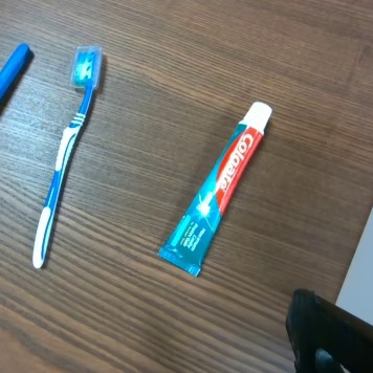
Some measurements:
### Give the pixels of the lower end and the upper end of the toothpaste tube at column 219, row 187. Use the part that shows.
column 178, row 266 and column 262, row 102

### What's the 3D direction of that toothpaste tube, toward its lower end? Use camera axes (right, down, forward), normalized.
x=-0.45, y=0.89, z=-0.06

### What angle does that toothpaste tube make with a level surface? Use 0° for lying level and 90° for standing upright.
5 degrees

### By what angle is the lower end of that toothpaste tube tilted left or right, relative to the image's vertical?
27 degrees left

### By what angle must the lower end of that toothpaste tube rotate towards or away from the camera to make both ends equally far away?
turn it 6 degrees away from the camera

